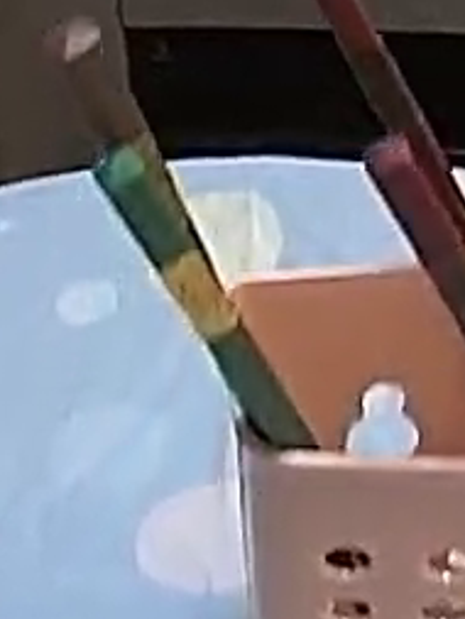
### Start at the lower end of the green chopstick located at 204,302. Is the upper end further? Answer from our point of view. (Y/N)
N

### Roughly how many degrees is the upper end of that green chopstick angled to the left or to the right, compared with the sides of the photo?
31° left.

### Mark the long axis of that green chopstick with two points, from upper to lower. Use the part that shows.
112,145 and 297,459

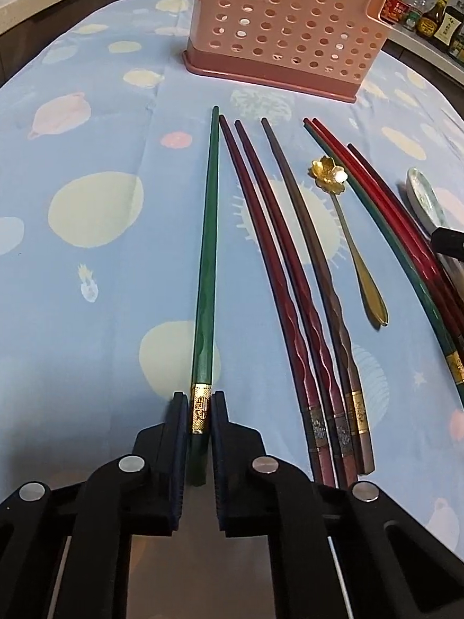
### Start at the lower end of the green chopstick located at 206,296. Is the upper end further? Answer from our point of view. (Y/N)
Y

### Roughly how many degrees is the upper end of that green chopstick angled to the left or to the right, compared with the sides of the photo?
3° right.

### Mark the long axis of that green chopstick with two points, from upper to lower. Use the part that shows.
215,106 and 196,486

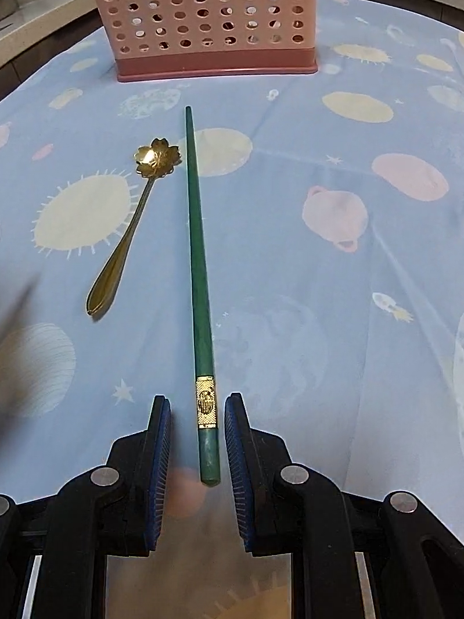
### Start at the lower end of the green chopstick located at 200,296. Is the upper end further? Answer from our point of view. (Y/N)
Y

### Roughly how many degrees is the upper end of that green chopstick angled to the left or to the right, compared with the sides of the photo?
3° left.

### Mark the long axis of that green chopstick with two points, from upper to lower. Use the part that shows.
188,106 and 211,486

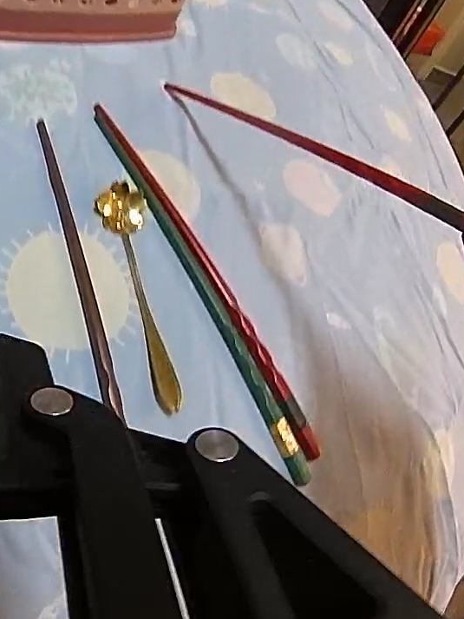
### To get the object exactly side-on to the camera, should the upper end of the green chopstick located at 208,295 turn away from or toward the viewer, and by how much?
Turn it 7° toward the viewer.

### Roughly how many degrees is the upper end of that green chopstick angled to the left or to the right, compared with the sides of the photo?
29° left.

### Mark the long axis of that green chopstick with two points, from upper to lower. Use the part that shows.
93,110 and 305,486

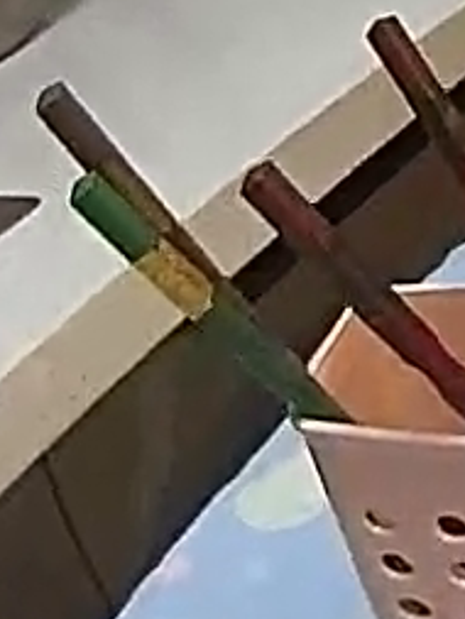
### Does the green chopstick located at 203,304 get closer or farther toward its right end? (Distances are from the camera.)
Farther.

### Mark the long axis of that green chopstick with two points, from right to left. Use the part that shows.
334,424 and 76,181

